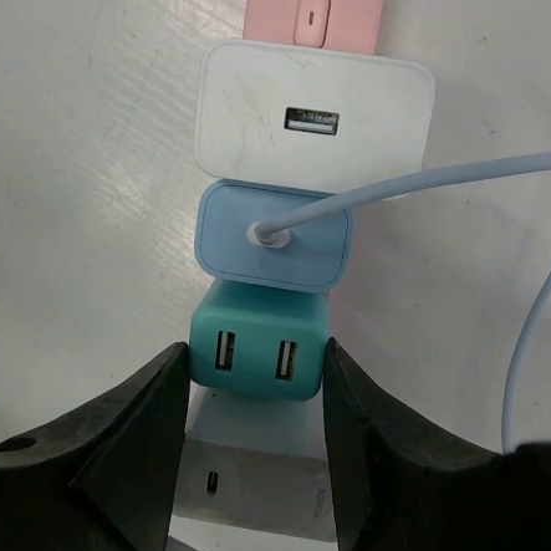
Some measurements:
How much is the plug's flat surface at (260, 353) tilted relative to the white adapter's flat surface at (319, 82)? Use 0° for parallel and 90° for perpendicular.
3 degrees

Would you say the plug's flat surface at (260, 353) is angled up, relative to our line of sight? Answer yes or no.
no

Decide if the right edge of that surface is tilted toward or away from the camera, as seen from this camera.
toward

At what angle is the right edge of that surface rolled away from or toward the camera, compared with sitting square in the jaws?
toward by 5 degrees

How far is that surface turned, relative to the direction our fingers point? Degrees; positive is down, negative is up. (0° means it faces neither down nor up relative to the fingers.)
-34

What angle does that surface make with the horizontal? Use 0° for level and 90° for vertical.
2 degrees

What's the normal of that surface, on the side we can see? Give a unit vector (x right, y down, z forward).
(-0.10, 0.23, -0.97)

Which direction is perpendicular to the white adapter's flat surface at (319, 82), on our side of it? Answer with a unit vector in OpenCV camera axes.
(-0.06, 0.21, -0.98)

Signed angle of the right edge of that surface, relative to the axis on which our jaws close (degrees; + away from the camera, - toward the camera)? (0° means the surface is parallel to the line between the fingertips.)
-3

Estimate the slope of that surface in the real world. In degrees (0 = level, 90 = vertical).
1 degree

